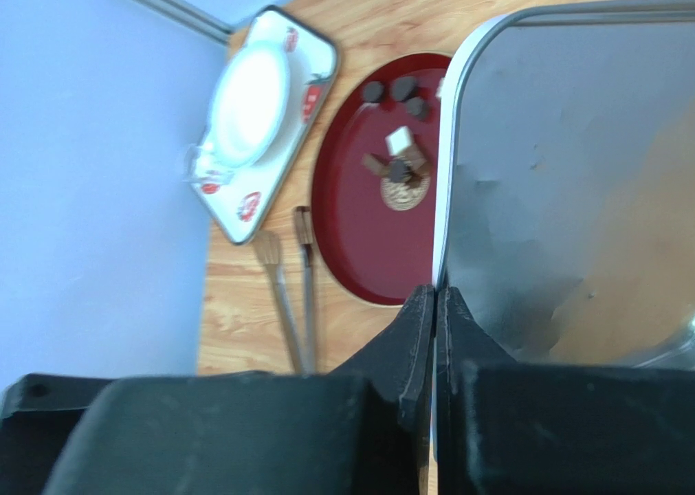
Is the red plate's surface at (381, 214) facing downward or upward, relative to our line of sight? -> upward
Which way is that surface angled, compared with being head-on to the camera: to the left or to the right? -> to the left
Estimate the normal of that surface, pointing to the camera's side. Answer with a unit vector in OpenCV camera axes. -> (-0.72, -0.12, -0.68)
